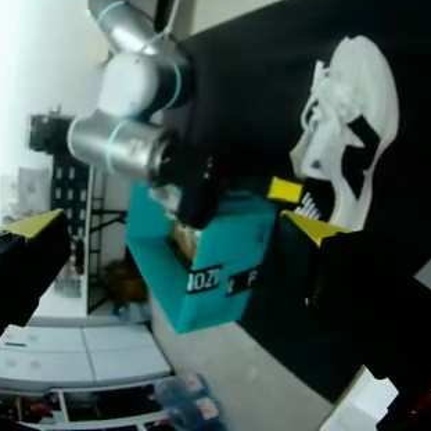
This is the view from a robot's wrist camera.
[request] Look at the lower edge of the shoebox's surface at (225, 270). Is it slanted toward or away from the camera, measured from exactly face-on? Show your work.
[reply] Normal (right, down, forward): (0.52, 0.41, -0.75)
Result: away
